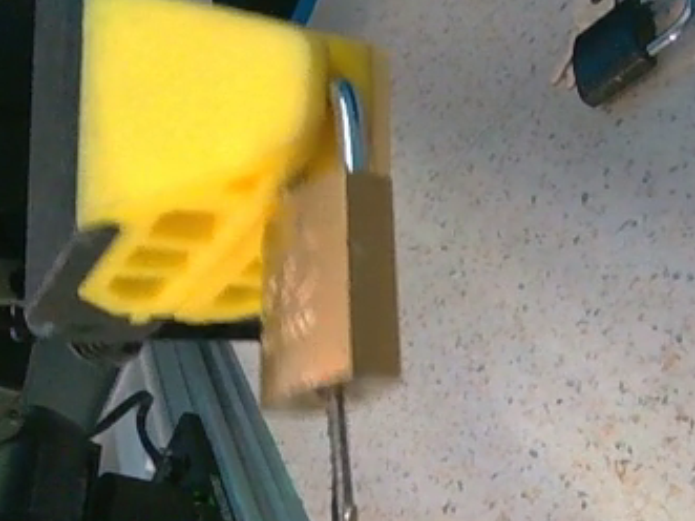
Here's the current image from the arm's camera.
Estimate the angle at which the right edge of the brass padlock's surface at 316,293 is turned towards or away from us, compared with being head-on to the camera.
60° towards
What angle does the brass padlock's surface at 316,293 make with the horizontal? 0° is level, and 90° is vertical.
11°
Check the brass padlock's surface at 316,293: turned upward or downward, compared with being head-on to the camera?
up
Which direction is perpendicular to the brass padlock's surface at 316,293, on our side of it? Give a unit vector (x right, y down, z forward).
x=-0.84, y=-0.15, z=-0.52
